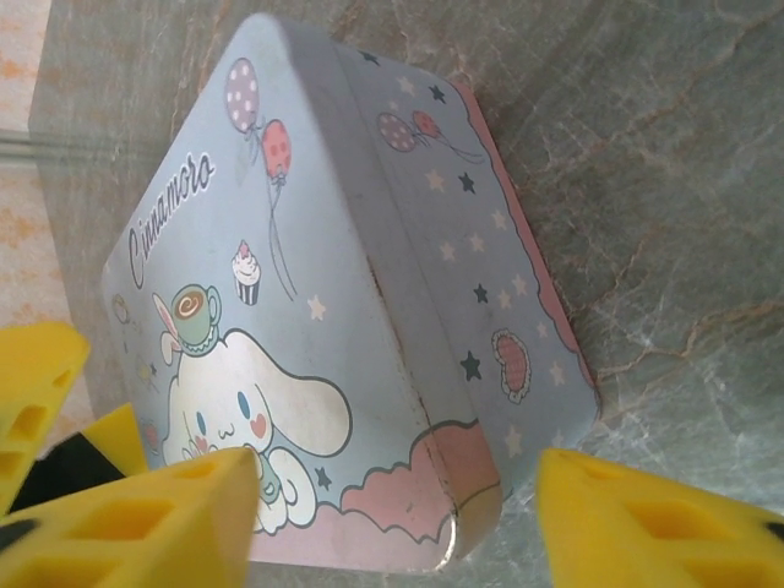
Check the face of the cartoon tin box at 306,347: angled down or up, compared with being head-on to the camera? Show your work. Normal (right, down, forward): x=-0.70, y=0.14, z=-0.70
Result: down
